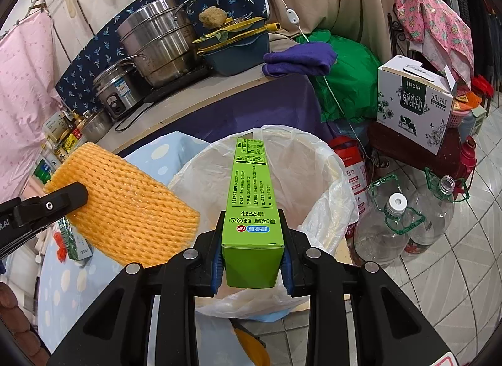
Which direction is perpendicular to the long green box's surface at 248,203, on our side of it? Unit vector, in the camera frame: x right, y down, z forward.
(0.06, -0.85, -0.52)

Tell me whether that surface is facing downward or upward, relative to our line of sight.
Upward

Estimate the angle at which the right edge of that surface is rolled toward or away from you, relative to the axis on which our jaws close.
3 deg away from me

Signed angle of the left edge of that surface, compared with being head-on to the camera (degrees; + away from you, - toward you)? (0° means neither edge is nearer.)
-5

